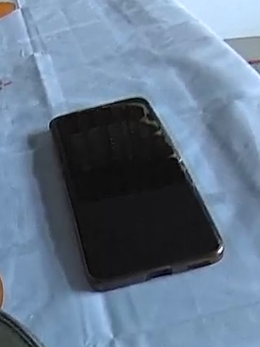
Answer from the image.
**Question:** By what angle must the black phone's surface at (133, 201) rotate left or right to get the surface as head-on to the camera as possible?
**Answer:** Turn it 10° right

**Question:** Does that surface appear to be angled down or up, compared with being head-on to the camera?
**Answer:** Up

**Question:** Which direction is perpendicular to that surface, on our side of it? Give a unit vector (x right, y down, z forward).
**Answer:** (-0.14, -0.74, -0.66)

